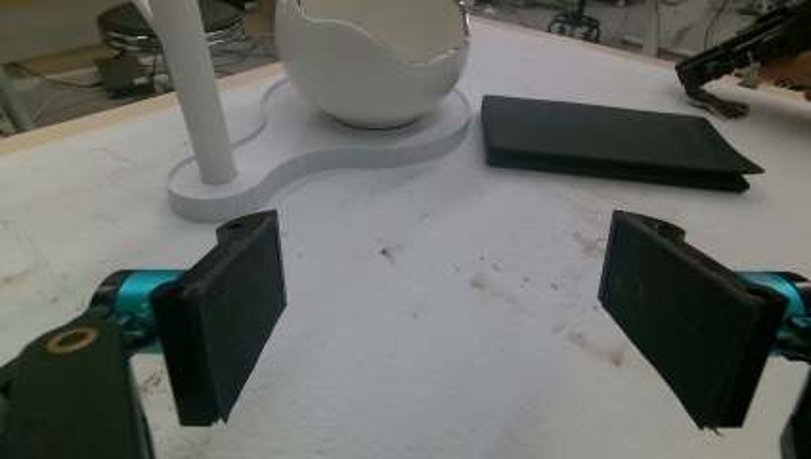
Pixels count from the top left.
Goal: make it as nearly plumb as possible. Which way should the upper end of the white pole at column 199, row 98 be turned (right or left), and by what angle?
0°
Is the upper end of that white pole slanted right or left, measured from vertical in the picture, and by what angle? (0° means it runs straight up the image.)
left by 15°
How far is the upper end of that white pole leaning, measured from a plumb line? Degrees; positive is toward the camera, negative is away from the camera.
-2
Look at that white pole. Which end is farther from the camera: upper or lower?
lower
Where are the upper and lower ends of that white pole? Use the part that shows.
column 172, row 0 and column 221, row 183
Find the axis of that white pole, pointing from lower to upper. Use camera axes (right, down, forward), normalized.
[0.04, -0.79, -0.62]
